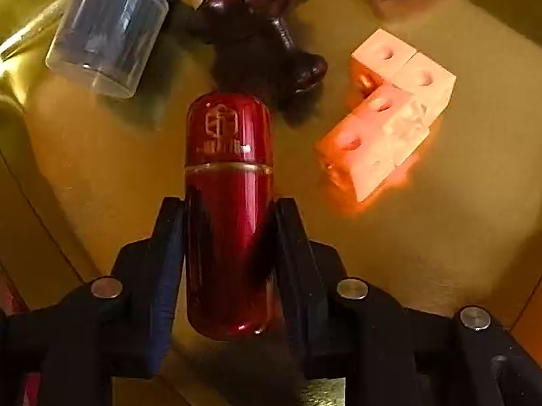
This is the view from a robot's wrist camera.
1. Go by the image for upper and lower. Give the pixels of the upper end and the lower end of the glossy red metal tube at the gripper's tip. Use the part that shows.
(226, 93) and (226, 339)
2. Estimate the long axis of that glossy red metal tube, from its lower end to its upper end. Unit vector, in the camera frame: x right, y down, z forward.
(-0.02, -1.00, 0.03)
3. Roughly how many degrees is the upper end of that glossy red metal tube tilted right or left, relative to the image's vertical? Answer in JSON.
{"direction": "none", "degrees": 0}
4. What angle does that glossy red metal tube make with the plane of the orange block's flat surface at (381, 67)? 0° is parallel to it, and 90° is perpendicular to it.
18 deg
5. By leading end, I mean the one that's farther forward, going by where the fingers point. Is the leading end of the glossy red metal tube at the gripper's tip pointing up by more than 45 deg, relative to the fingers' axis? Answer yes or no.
yes
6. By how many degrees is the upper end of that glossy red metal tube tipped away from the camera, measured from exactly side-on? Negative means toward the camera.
0
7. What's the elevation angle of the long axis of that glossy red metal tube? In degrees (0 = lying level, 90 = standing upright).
12 deg
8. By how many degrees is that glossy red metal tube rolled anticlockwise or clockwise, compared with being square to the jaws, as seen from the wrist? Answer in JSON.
{"direction": "none", "degrees": 0}
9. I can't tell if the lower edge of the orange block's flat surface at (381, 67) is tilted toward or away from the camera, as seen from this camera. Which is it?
toward
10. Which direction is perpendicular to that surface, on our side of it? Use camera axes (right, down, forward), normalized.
(-0.18, -0.33, -0.93)
